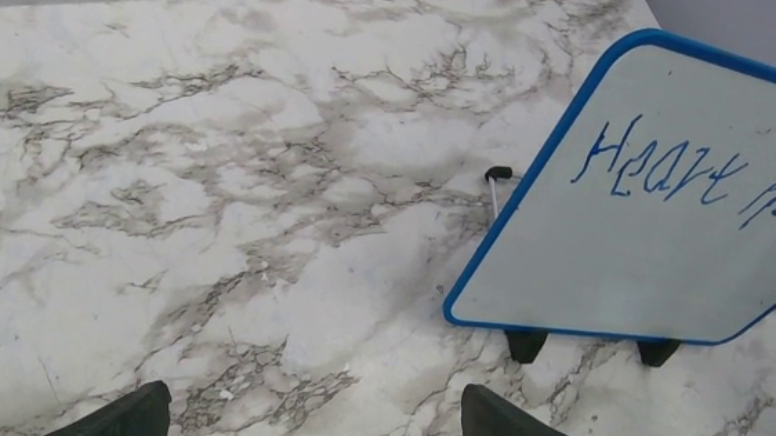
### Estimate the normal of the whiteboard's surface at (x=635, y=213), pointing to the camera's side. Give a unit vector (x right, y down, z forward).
x=0.23, y=0.62, z=-0.75

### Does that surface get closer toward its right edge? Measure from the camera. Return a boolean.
False

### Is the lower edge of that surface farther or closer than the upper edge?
Farther

